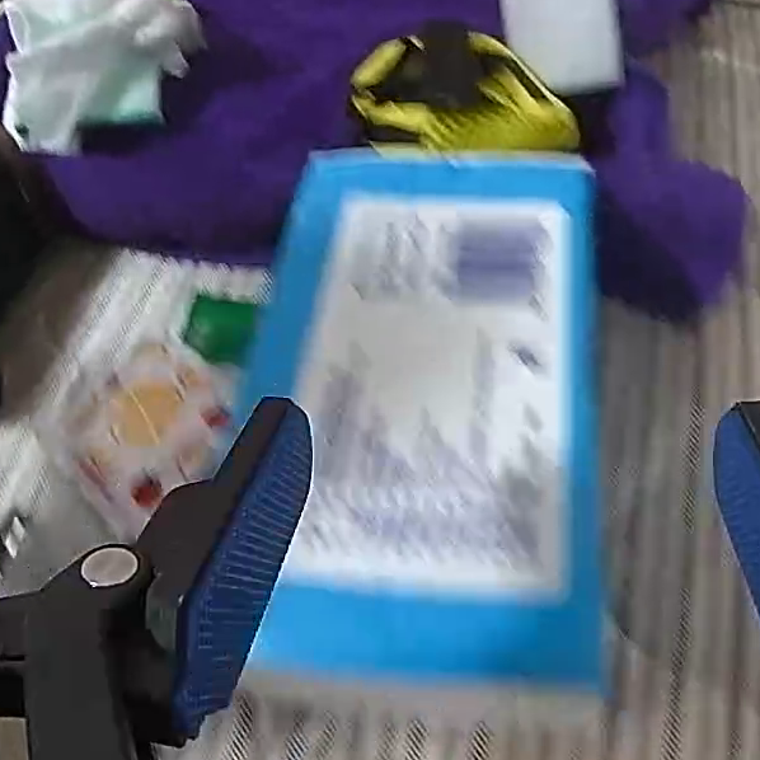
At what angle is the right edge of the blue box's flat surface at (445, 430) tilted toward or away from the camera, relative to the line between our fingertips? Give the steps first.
Normal (right, down, forward): (-0.14, -0.56, -0.82)
Line between the fingertips: (0.99, 0.02, -0.17)
Result: 1 degree toward the camera
